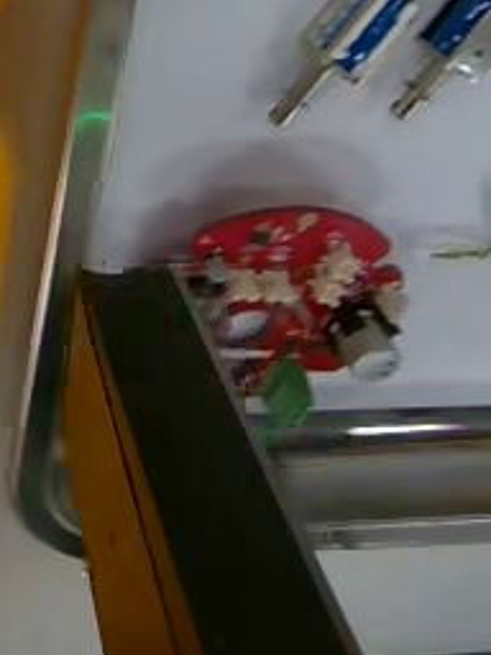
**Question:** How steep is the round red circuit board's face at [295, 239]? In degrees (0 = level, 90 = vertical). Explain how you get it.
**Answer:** Normal (right, down, forward): [0.36, 0.76, -0.53]
Up: [0.42, 0.65, -0.64]
Result: 9 degrees

